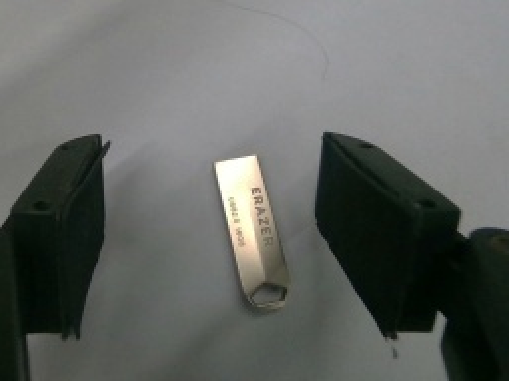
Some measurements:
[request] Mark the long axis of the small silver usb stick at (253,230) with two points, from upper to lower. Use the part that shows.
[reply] (235,157) and (272,309)
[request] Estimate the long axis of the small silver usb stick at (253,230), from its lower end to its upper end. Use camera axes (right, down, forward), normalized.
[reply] [-0.23, -0.95, 0.19]
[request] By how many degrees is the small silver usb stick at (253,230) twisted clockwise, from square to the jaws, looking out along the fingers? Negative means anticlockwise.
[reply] -13
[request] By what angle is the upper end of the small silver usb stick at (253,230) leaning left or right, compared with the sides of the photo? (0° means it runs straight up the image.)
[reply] Left by 14 degrees.
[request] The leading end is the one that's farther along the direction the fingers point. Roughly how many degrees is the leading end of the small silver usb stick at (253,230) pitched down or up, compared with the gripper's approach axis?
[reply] Up by 53 degrees.
